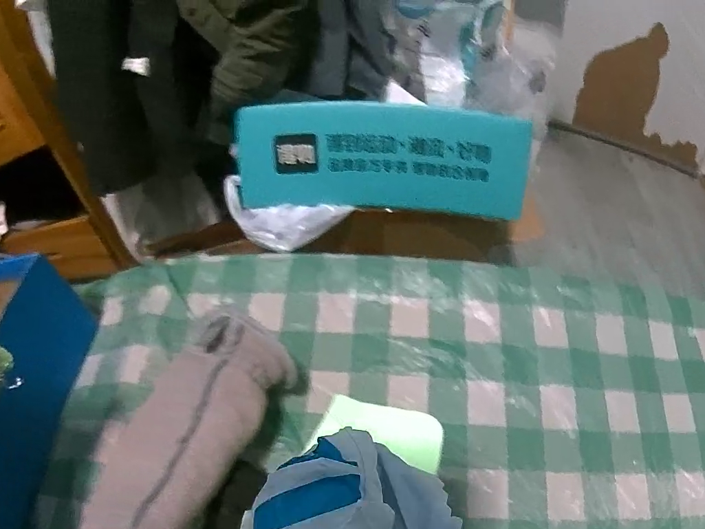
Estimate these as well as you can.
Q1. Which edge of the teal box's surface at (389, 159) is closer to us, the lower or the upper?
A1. upper

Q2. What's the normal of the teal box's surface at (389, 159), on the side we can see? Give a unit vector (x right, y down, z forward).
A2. x=-0.09, y=0.43, z=-0.90

